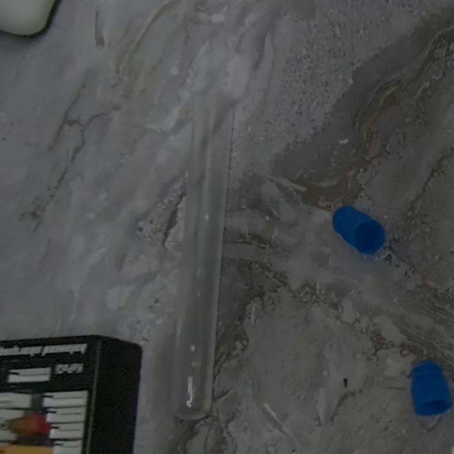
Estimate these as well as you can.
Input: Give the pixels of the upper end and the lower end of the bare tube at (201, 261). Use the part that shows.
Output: (215, 92) and (188, 419)
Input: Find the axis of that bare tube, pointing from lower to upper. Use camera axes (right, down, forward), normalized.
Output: (0.14, -0.91, 0.39)
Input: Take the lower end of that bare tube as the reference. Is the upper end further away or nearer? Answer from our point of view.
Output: Further away.
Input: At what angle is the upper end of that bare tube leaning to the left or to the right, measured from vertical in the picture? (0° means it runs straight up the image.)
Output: 5 degrees right.
